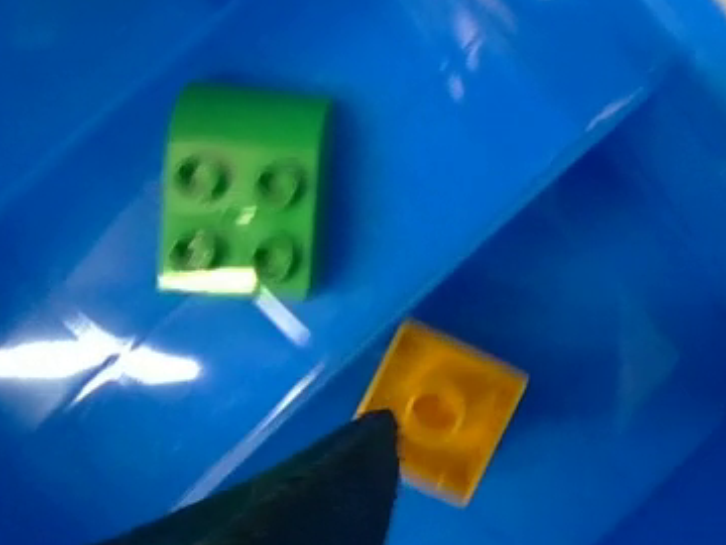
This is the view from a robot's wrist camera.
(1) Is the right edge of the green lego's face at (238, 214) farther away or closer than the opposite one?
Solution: Closer
